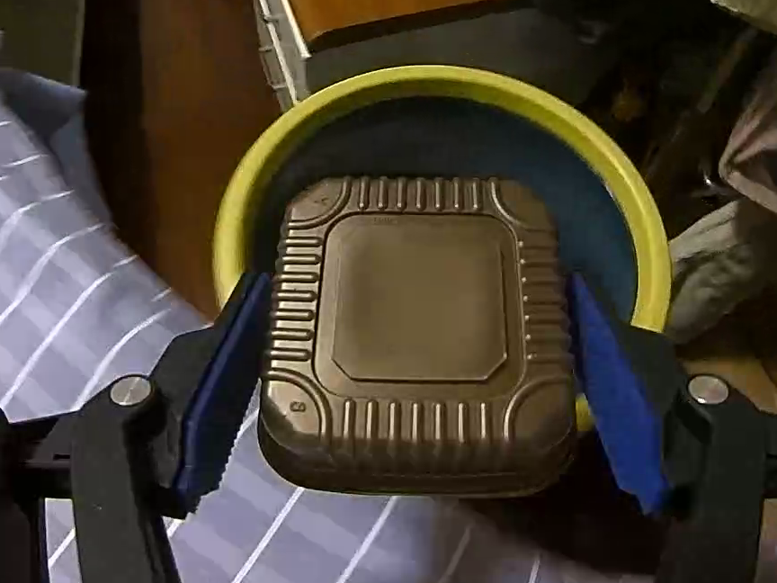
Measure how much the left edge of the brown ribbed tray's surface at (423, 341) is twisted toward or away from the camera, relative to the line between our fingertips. 1 degree away
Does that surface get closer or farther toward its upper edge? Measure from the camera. Farther
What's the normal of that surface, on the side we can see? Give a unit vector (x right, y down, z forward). x=-0.04, y=-0.41, z=-0.91
